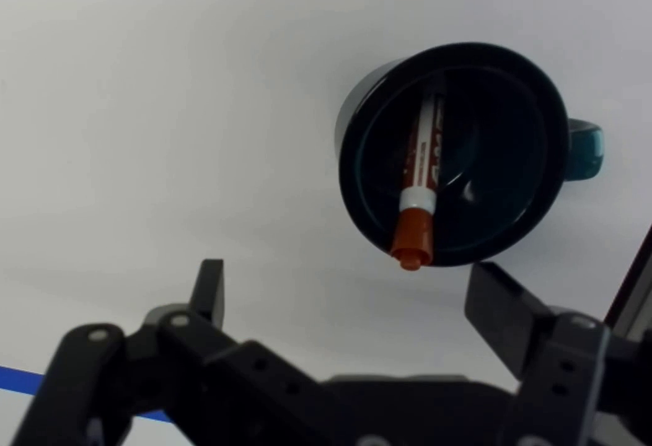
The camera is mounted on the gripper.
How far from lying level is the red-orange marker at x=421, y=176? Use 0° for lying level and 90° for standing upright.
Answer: 44 degrees
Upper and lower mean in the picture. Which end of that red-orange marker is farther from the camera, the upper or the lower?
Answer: The upper end
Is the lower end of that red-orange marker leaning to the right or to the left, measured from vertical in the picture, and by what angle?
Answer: 8 degrees to the left
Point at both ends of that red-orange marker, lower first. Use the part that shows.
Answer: x=408, y=270 and x=435, y=76
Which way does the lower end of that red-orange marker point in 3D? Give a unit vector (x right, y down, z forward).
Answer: (-0.20, 0.88, -0.43)
